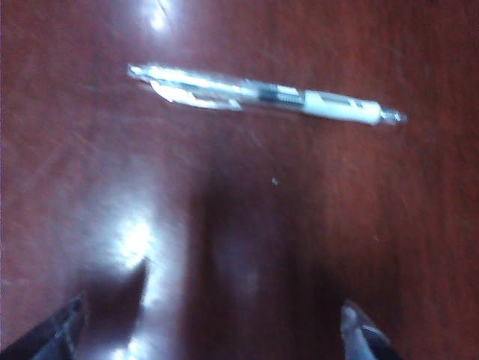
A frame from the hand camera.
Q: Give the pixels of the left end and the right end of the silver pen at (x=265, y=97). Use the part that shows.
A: (x=127, y=77) and (x=407, y=116)
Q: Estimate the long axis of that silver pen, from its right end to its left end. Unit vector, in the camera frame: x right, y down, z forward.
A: [-0.99, -0.12, -0.04]
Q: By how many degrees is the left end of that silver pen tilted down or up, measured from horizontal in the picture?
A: 8 deg up.
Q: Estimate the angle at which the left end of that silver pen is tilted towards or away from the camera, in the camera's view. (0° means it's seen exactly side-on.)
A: 6 deg towards the camera.
